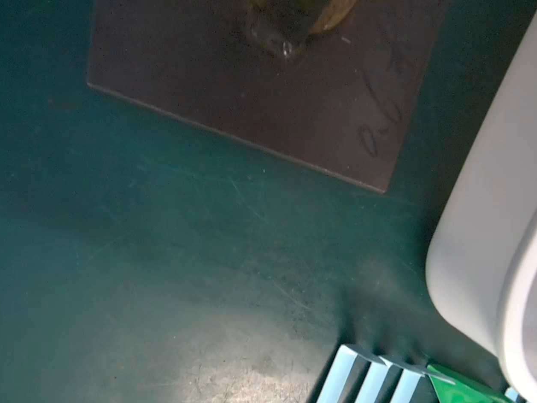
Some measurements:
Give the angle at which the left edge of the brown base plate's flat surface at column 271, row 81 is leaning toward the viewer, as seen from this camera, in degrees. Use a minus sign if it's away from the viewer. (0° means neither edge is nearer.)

10

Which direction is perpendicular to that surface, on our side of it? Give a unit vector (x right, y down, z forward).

[0.15, 0.09, -0.98]

